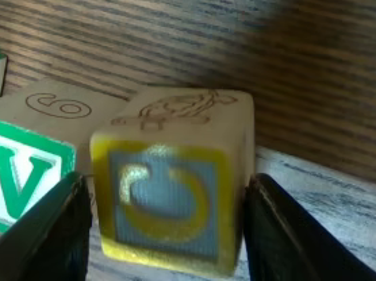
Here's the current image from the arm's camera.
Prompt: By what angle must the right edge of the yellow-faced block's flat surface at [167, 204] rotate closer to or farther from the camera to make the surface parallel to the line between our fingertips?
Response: Turn it 14 degrees farther from the camera.

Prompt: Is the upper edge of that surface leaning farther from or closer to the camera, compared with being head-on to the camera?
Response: Closer to the camera.

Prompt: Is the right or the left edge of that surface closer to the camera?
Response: The right edge.

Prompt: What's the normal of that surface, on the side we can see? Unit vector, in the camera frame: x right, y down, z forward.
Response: (-0.20, 0.40, -0.90)

